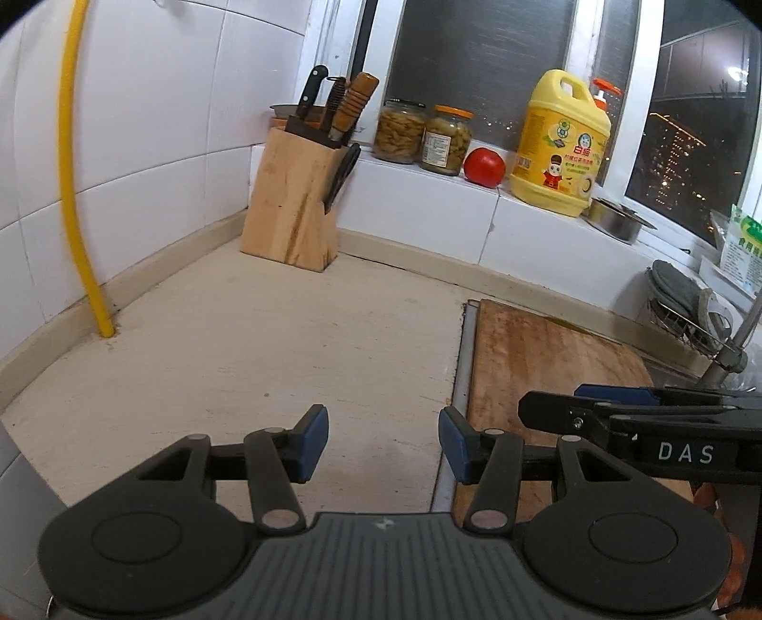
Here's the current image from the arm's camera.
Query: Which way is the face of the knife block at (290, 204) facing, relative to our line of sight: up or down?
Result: Down
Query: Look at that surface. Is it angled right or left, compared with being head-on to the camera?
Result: Left
